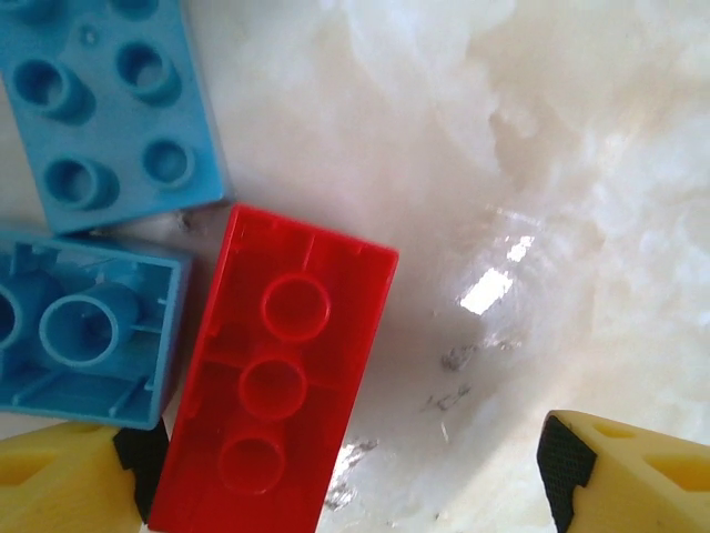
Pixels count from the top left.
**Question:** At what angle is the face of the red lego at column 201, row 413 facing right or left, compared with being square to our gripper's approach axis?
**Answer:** right by 9 deg

